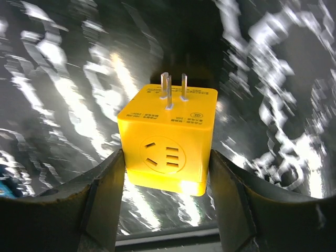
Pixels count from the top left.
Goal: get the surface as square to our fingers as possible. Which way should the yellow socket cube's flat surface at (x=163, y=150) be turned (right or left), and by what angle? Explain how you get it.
Normal (right, down, forward): [-0.26, 0.48, -0.84]
Fingers: [0.00, -0.76, 0.65]
Result: Turn it 15 deg right.
